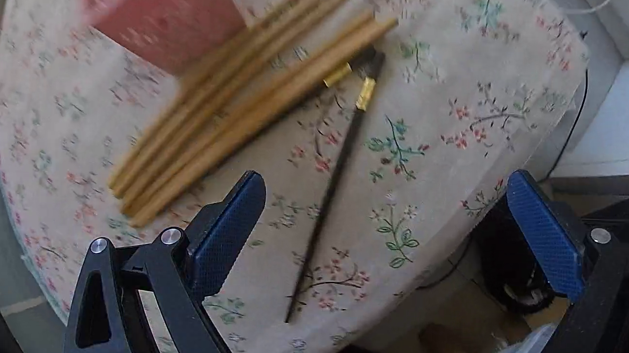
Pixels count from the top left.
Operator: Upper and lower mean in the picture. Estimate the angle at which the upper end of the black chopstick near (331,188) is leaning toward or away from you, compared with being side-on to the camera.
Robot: Toward by 8 deg.
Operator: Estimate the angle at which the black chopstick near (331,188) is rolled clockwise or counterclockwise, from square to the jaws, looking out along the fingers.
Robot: CW by 21 deg.
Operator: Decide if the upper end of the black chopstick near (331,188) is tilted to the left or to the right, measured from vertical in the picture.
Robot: Right.
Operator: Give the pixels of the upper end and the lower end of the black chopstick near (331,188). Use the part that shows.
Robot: (381,52) and (286,322)
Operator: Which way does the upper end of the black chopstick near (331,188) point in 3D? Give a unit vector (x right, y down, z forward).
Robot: (0.34, -0.93, -0.09)
